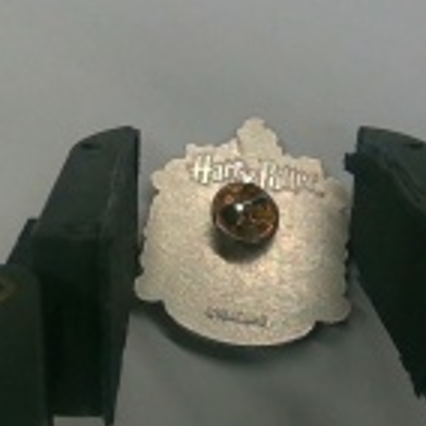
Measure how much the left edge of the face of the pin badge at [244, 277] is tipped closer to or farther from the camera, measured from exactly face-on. closer by 4°
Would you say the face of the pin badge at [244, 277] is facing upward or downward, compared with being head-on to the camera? up
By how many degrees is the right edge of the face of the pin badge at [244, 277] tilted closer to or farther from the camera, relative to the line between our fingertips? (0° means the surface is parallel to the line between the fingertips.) closer by 1°
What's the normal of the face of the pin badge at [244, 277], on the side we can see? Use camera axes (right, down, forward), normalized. [0.02, -0.39, -0.92]
